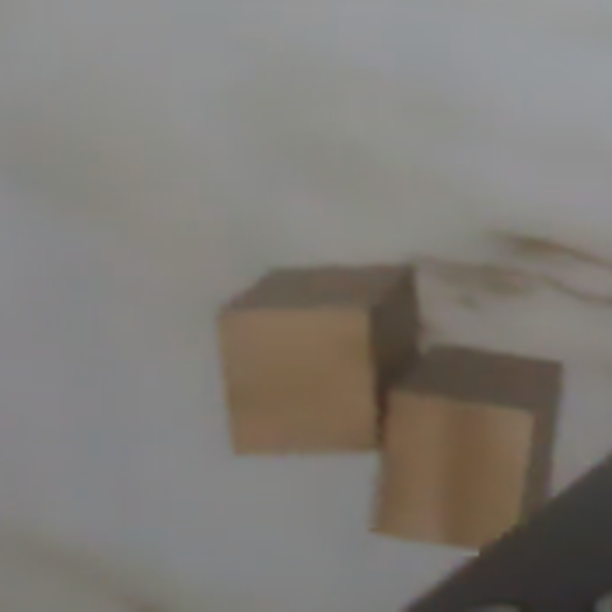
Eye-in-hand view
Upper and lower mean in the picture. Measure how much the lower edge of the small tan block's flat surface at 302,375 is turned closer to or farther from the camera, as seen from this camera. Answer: Farther by 20°
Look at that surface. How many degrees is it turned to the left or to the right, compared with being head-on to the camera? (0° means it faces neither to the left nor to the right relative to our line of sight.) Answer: Left by 22°
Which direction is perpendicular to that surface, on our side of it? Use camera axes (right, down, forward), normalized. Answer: (-0.36, 0.29, -0.89)
